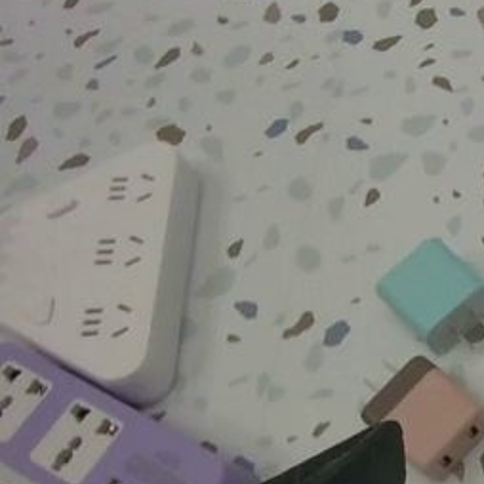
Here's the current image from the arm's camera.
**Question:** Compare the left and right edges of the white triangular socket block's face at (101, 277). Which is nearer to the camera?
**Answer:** right

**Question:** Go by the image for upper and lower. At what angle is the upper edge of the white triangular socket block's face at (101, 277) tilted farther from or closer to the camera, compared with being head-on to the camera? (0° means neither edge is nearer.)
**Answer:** farther by 34°

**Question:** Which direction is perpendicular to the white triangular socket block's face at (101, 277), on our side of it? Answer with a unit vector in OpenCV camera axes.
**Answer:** x=-0.31, y=-0.55, z=-0.77

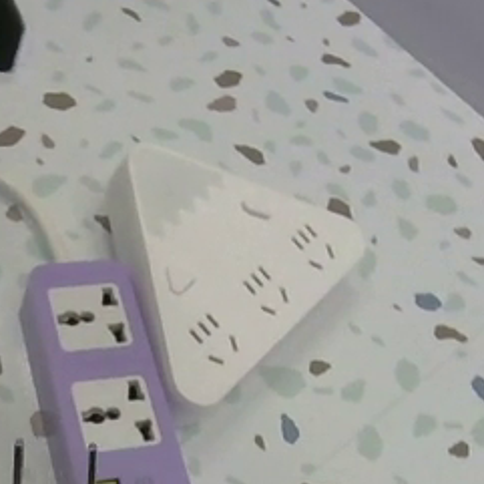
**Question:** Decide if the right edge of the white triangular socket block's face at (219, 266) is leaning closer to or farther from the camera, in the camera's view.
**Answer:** farther

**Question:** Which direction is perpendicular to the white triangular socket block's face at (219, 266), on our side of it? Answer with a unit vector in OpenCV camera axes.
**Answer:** x=0.48, y=-0.49, z=-0.73

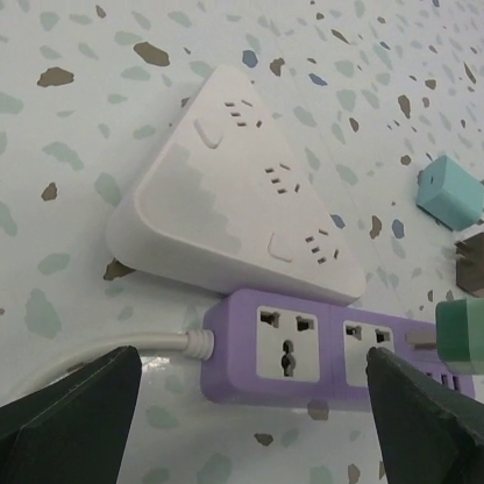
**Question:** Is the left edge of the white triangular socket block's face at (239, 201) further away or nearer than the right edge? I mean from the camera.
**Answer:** nearer

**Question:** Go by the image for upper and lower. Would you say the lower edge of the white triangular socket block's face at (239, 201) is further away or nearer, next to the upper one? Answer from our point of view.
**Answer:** nearer

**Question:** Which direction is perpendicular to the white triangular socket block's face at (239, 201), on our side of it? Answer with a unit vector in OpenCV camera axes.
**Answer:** x=0.56, y=-0.44, z=-0.70

